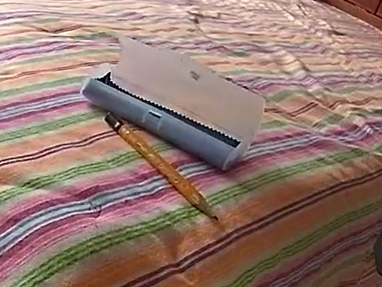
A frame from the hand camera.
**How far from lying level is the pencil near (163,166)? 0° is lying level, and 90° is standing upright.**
5°

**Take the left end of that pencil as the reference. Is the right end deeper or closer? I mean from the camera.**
closer

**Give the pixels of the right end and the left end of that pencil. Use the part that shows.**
(217,221) and (106,113)

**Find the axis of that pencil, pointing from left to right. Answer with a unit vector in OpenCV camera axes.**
(0.62, 0.55, -0.56)

